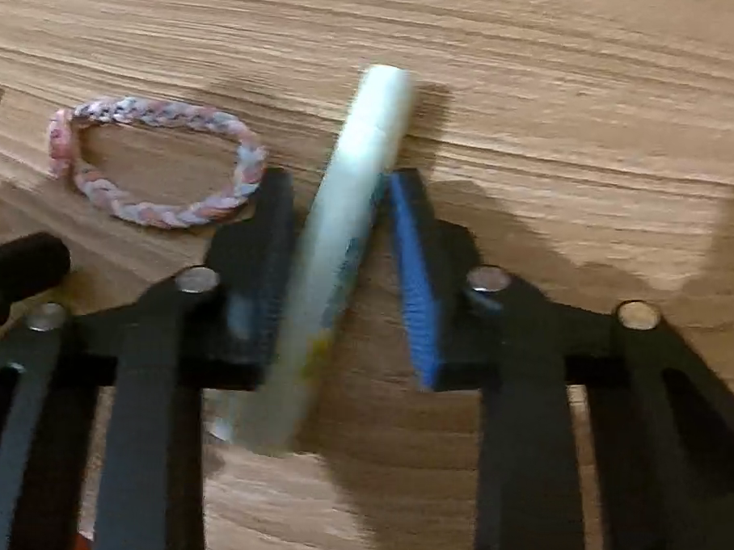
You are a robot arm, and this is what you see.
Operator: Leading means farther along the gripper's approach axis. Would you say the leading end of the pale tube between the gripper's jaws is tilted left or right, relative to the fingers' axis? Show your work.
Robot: Ends: upper x=388, y=65; lower x=262, y=453
Axis, lower to upper (right, down, forward): x=0.26, y=-0.94, z=0.22
Fingers: x=-0.06, y=-0.63, z=0.77
Result: right
